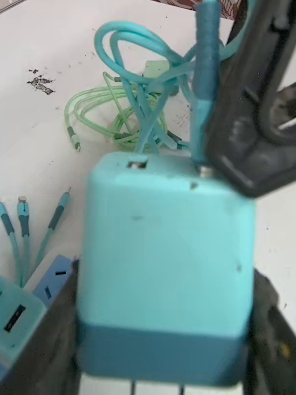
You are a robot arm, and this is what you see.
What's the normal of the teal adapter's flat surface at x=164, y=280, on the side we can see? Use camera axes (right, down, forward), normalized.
x=-0.09, y=0.31, z=-0.95
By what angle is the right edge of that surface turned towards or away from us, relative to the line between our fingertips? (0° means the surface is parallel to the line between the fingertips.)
Towards by 4°
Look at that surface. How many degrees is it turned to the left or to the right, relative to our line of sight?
Left by 3°
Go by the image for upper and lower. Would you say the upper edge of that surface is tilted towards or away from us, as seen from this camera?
Towards
